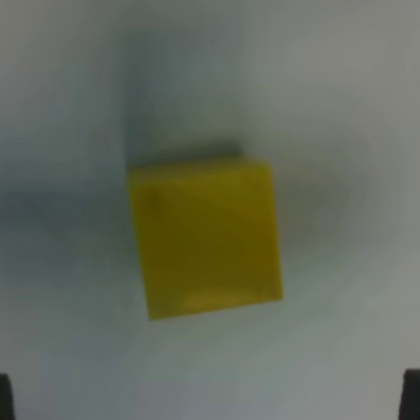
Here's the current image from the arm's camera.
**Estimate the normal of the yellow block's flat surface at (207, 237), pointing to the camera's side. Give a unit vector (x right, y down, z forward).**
[0.17, 0.14, -0.98]

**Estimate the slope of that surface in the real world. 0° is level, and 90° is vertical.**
2°

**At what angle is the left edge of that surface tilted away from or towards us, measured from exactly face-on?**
towards us by 10°

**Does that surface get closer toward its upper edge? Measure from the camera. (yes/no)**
yes

